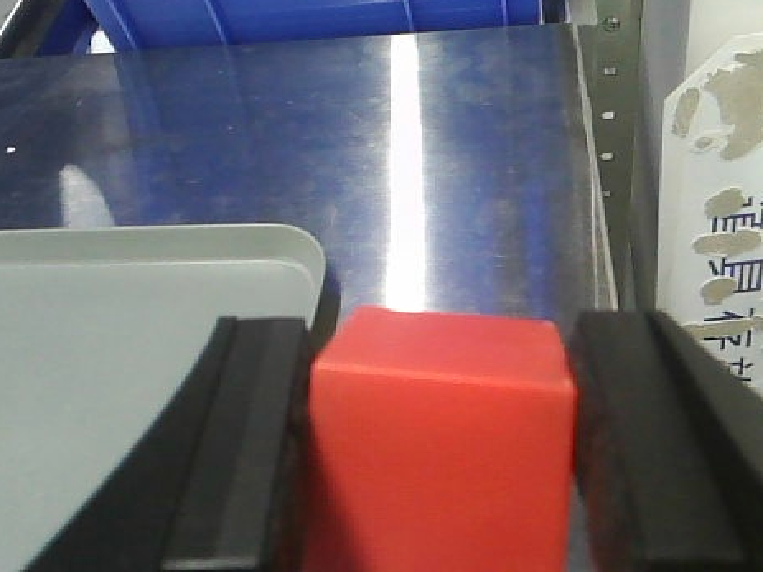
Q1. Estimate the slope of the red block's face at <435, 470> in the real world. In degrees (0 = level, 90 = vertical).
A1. 58 deg.

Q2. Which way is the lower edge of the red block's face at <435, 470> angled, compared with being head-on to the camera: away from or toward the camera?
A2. Away.

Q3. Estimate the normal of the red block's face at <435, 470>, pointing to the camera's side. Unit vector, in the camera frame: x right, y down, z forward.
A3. (-0.12, 0.27, -0.96)

